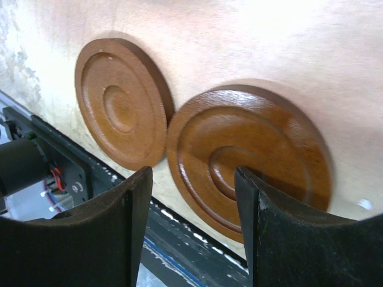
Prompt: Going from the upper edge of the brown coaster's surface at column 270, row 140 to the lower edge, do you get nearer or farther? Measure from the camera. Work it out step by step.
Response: Normal (right, down, forward): (-0.57, 0.39, -0.72)
Result: Farther

